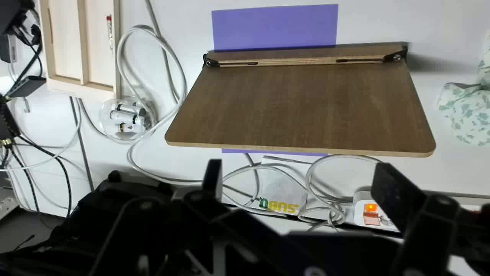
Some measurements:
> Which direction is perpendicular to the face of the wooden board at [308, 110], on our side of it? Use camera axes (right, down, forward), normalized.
(-0.15, -0.72, -0.68)
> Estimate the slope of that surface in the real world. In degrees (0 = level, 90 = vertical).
68 degrees
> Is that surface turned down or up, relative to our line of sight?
Up
